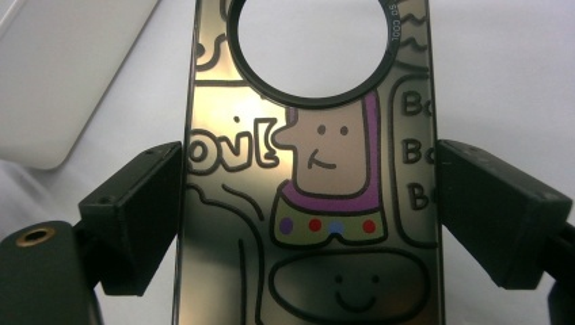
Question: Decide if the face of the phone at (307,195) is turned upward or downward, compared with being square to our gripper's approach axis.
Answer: Up.

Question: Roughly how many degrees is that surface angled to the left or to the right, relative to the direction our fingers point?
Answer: 1 deg left.

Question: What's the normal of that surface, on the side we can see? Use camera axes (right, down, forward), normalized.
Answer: [-0.01, -0.15, -0.99]

